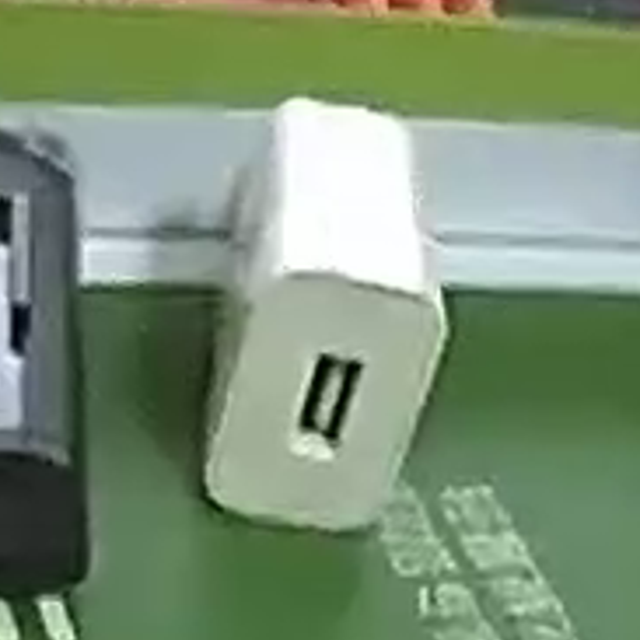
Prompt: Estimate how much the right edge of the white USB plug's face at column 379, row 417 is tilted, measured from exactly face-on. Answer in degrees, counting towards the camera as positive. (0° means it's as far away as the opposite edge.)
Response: -6

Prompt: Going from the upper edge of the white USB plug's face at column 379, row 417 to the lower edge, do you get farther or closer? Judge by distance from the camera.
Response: Farther

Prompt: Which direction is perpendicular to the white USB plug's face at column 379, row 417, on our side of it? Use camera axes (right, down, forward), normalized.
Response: x=0.07, y=0.51, z=-0.86

